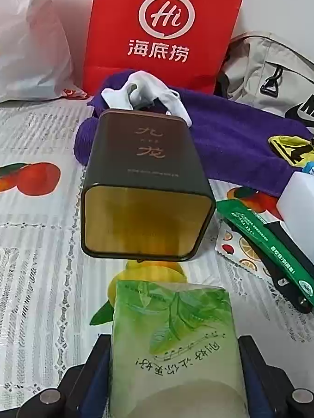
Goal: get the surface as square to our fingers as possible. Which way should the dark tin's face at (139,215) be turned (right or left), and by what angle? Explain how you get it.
Normal (right, down, forward): (0.08, 0.65, -0.75)
Fingers: (0.05, -0.05, 1.00)
Result: turn it left by 8 degrees

